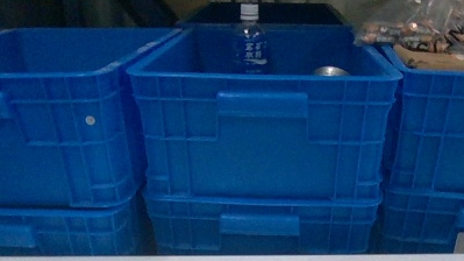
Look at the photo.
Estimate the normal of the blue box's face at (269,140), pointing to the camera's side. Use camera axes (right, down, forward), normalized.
(-0.09, 0.35, -0.93)
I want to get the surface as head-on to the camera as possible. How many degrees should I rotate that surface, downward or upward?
Turn it 21° upward.
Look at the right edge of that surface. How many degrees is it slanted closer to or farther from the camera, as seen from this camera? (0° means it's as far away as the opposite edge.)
1° closer to the camera.
